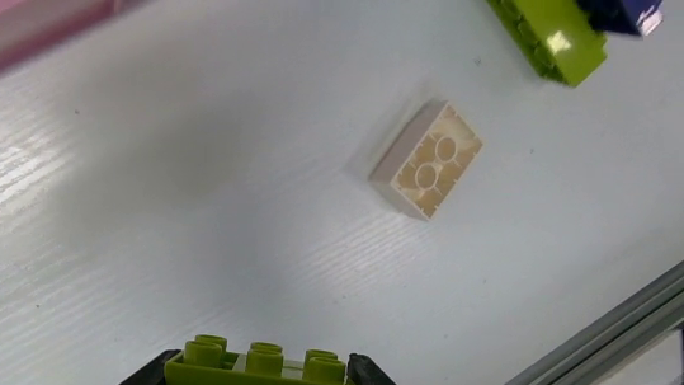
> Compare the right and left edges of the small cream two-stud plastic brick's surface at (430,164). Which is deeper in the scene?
right
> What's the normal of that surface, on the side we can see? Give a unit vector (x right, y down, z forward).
x=0.46, y=0.09, z=-0.88
